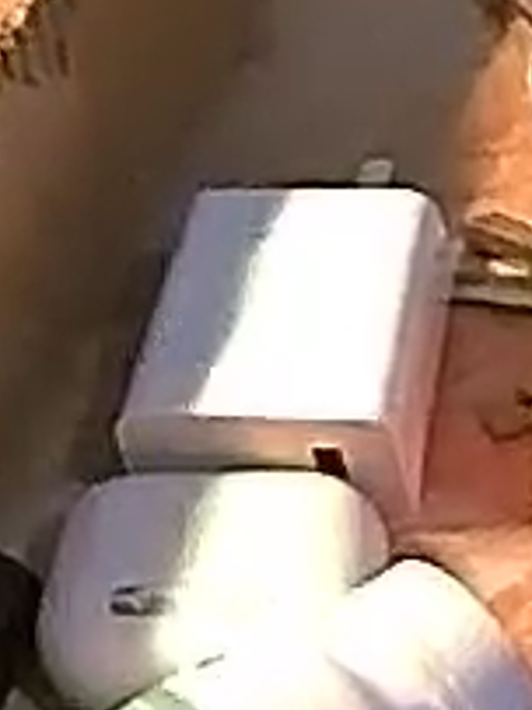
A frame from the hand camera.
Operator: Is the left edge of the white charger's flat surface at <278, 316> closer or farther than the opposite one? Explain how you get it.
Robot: Normal (right, down, forward): x=-0.16, y=-0.70, z=-0.70
Result: farther
